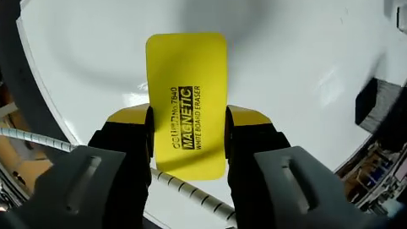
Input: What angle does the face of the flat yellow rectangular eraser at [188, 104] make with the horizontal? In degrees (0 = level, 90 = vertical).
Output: 8 degrees.
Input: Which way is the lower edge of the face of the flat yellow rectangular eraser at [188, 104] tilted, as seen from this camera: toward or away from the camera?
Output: Away from the camera.
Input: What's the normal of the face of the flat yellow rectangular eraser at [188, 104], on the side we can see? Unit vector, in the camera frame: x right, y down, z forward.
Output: (0.02, 0.37, -0.93)
